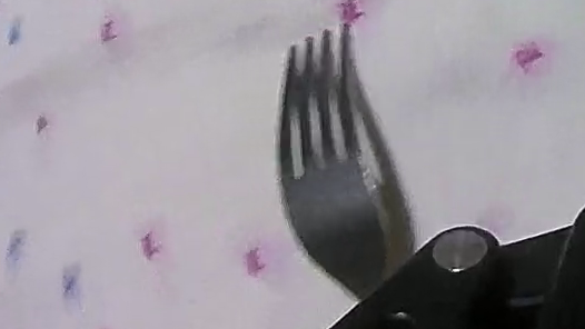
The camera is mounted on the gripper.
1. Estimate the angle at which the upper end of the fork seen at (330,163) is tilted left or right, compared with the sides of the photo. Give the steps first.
Ends: upper (316,25); lower (357,298)
Result: Left by 9°
